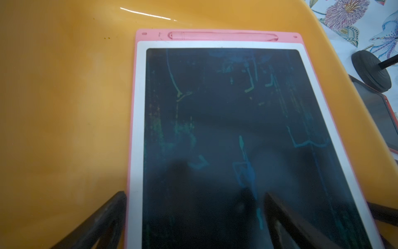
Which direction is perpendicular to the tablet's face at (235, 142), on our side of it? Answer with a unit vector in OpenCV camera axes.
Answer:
[0.11, -0.29, -0.95]
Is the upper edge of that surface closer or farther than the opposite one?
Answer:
farther
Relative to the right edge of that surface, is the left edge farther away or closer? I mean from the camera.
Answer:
closer
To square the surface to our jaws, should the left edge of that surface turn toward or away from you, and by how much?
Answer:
turn it away from me by 6 degrees
